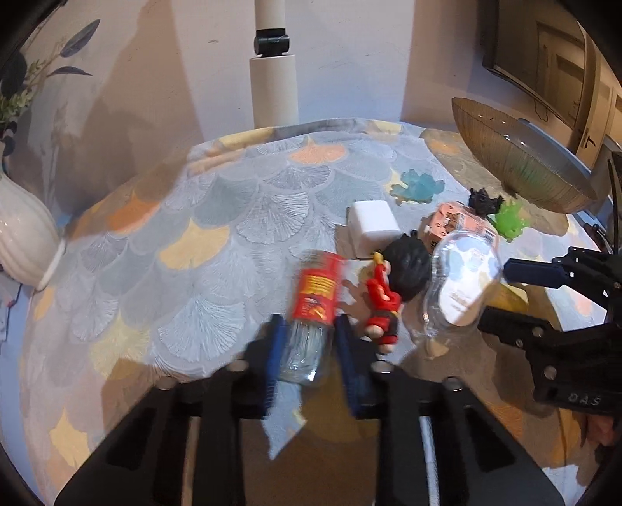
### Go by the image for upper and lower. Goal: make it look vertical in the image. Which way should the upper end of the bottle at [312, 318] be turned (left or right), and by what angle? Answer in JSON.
{"turn": "left", "degrees": 11}

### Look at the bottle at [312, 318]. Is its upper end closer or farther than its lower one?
Farther.

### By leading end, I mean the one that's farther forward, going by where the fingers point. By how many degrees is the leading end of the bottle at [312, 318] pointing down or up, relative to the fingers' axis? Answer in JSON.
{"direction": "up", "degrees": 43}

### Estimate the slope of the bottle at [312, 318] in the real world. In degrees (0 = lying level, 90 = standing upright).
5 degrees.

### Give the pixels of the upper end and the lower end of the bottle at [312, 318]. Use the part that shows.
[324, 251] and [299, 384]

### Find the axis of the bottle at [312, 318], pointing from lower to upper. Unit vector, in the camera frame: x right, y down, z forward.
x=0.18, y=-0.82, z=0.55

